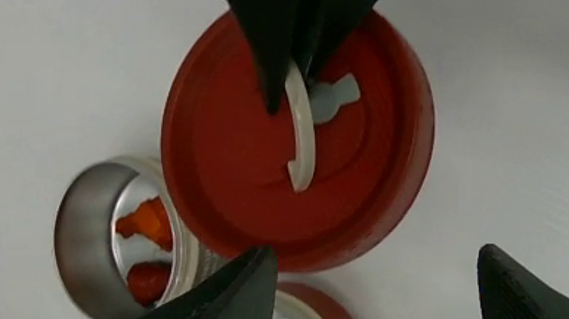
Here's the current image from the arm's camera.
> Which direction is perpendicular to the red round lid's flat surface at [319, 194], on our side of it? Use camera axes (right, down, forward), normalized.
(-0.42, -0.13, -0.90)
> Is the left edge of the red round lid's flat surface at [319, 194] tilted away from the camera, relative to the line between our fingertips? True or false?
true
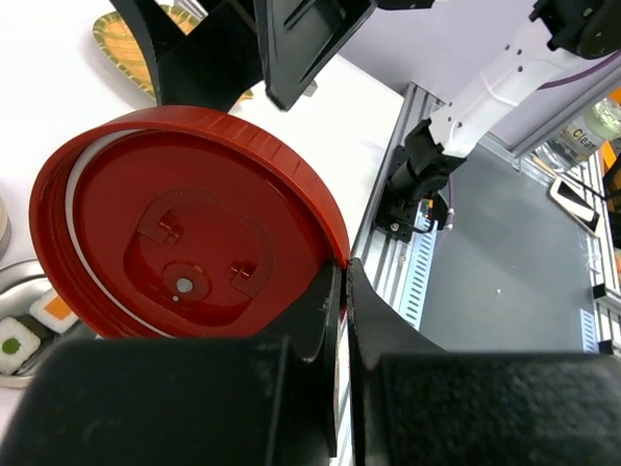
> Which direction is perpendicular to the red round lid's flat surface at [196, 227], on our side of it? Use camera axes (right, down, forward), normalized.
(-0.14, 0.58, -0.80)
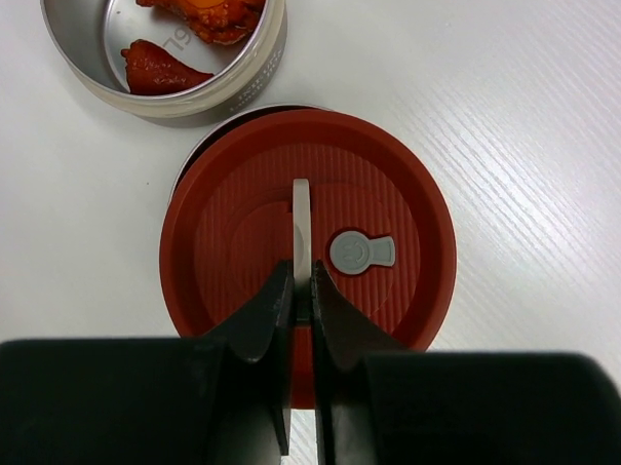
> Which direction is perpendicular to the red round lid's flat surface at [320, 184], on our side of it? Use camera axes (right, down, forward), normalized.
(-0.05, -0.11, -0.99)
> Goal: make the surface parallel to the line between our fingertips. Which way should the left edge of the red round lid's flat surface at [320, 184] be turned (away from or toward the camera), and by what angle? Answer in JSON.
{"turn": "toward", "degrees": 3}
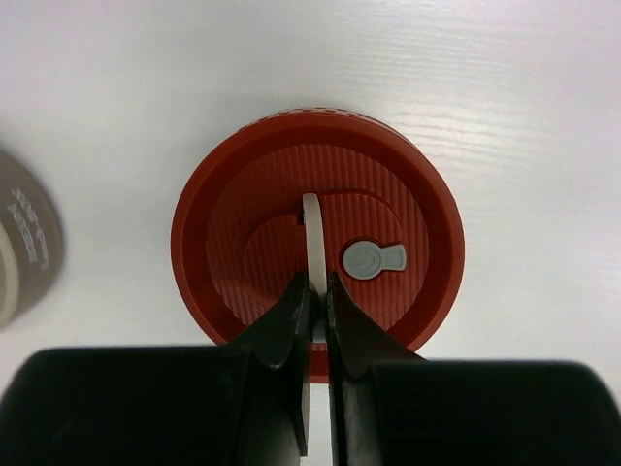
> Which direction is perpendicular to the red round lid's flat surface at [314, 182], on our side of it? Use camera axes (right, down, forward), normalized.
(-0.09, 0.22, -0.97)
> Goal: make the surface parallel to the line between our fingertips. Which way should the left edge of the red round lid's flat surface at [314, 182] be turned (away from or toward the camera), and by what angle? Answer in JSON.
{"turn": "toward", "degrees": 3}
